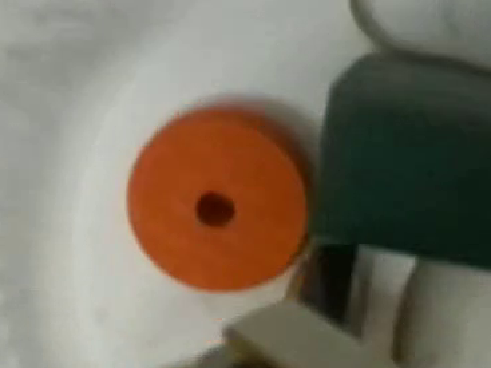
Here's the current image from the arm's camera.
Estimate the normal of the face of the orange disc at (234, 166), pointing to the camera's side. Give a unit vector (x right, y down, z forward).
(-0.29, 0.23, -0.93)
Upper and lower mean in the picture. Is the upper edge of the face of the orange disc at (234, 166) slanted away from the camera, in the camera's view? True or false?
false
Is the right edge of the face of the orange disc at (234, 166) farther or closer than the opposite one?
closer
